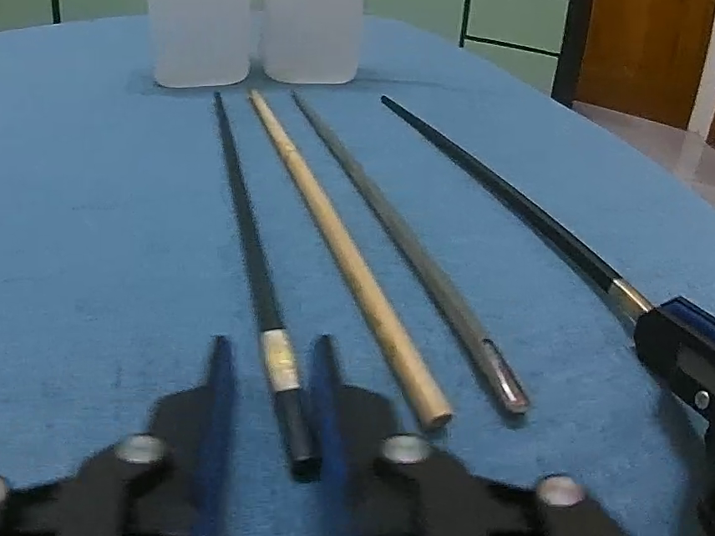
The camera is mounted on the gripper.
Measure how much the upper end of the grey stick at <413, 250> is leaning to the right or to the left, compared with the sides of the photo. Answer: left by 36°
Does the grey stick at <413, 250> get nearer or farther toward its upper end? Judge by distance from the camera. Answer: farther
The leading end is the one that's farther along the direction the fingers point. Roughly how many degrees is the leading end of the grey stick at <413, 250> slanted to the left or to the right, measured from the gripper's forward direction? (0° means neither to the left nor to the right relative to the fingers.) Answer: left by 12°
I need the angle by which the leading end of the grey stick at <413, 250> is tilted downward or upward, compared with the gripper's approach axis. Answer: up by 18°
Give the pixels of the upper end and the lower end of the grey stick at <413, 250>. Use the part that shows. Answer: <293, 93> and <523, 413>
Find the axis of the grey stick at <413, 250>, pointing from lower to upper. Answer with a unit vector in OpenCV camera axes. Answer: [-0.33, -0.59, 0.73]
